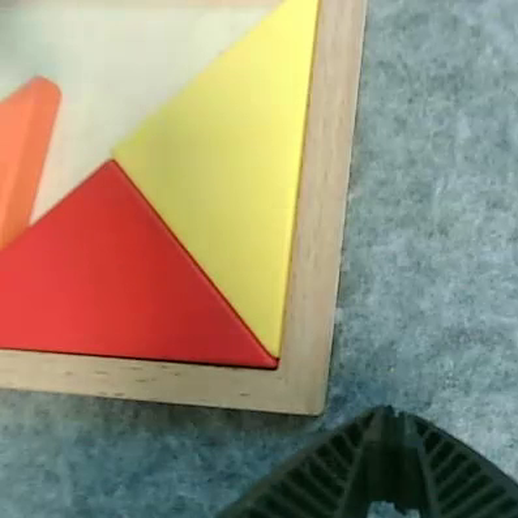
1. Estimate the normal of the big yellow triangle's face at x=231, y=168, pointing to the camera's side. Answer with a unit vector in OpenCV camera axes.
[-0.34, -0.24, -0.91]
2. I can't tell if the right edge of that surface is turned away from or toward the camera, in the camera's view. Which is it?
Toward
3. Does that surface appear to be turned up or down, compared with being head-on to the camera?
Up
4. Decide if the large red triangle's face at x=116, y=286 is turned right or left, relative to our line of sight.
Left
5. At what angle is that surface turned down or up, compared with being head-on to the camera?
Up by 12 deg
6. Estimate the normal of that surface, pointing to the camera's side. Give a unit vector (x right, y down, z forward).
[-0.37, -0.23, -0.90]
